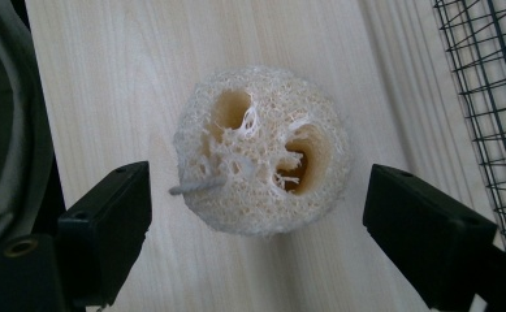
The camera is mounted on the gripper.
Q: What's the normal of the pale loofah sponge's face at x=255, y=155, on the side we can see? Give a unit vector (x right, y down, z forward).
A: [0.09, -0.15, -0.98]
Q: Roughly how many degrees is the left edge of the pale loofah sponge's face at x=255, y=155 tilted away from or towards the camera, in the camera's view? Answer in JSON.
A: {"direction": "towards", "degrees": 6}
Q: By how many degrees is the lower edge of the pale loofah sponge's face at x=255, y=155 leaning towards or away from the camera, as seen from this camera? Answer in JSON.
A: {"direction": "towards", "degrees": 9}
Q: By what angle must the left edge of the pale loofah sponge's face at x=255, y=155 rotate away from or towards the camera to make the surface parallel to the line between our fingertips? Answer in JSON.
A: {"turn": "none", "degrees": 0}
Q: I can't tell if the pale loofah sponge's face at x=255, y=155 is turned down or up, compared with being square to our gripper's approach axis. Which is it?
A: up
